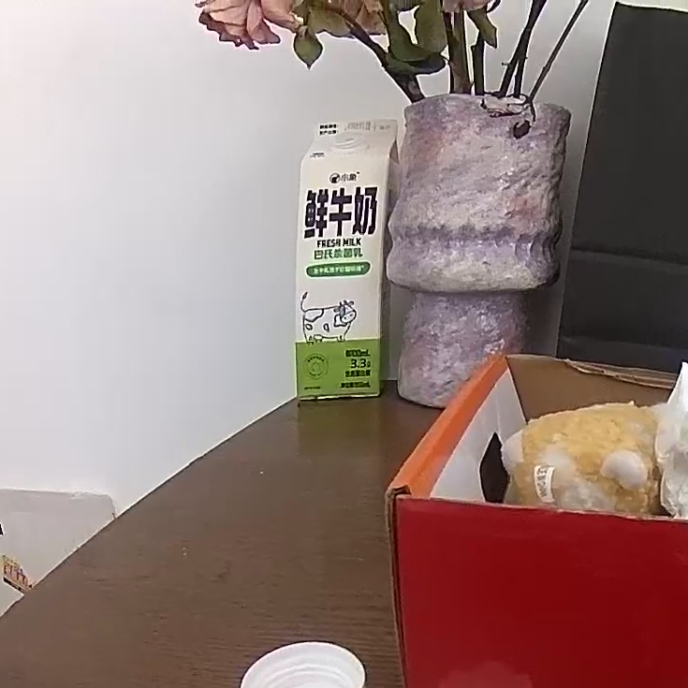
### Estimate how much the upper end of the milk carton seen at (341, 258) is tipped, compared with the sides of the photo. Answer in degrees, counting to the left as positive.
-3

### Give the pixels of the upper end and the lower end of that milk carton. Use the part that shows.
(353, 120) and (339, 397)

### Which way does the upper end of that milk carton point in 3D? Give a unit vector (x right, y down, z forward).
x=-0.03, y=-0.99, z=-0.15

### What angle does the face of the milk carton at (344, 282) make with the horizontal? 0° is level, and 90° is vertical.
89°

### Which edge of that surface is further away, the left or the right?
Left

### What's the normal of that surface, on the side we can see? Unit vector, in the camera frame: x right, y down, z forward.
x=-0.20, y=0.16, z=-0.97

